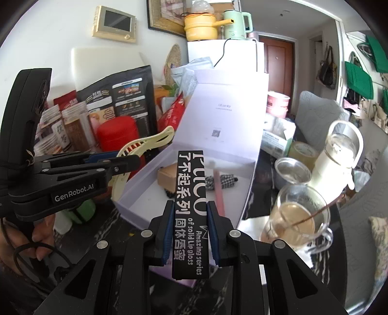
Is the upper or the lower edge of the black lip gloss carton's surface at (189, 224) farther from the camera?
The upper edge.
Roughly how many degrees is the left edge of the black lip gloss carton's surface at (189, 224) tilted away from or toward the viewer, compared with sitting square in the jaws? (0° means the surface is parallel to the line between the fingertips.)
1° away from the viewer.
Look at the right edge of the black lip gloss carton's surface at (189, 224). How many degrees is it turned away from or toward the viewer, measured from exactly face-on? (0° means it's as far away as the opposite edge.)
2° toward the viewer.
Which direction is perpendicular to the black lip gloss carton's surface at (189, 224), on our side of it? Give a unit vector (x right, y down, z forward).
[0.00, -0.70, -0.71]
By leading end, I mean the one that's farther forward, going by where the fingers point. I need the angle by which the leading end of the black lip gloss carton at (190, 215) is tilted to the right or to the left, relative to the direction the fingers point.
0°.
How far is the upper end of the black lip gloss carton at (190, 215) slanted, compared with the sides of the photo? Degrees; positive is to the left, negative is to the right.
0
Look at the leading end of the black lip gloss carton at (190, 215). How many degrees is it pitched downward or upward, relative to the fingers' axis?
33° upward.
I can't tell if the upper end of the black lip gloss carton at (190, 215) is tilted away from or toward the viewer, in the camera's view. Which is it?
Away from the viewer.
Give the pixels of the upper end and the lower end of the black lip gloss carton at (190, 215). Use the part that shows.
(190, 150) and (190, 280)
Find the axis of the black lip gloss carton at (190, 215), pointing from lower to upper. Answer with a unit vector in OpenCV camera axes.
[-0.02, -0.71, 0.70]
